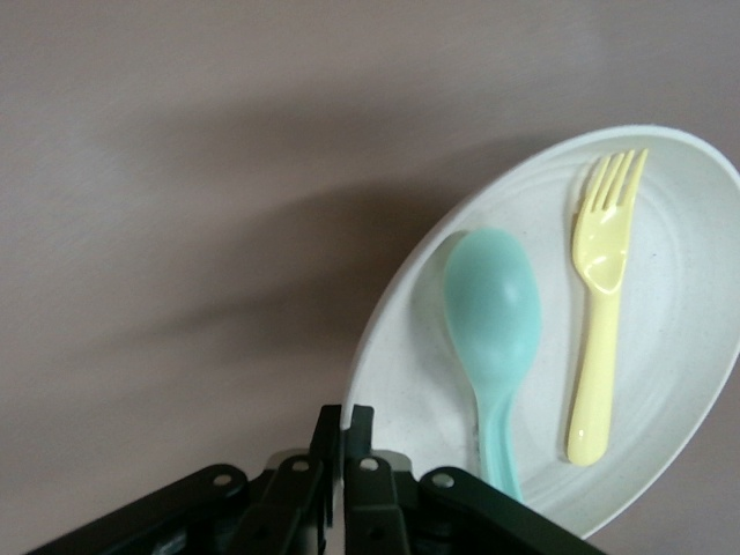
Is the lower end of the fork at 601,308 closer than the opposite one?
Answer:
No
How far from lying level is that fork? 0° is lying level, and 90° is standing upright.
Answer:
4 deg
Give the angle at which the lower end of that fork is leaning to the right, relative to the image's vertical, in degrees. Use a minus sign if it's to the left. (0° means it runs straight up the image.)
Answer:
-3
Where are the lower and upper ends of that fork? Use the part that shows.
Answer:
590,468 and 610,150
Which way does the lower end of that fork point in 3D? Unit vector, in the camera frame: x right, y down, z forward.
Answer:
x=0.13, y=0.93, z=0.35
